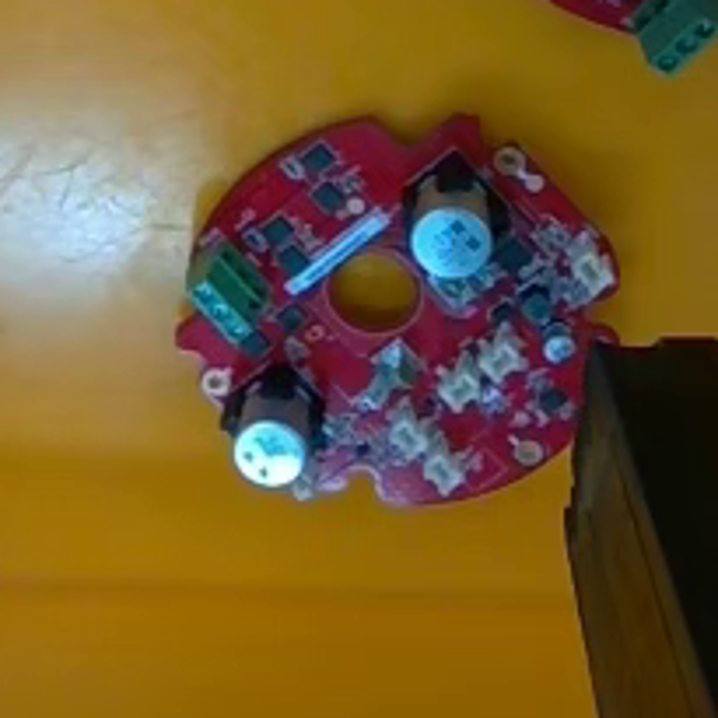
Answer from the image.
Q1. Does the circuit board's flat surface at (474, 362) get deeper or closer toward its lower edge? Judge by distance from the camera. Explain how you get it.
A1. Normal (right, down, forward): [-0.08, 0.59, -0.80]
Result: deeper

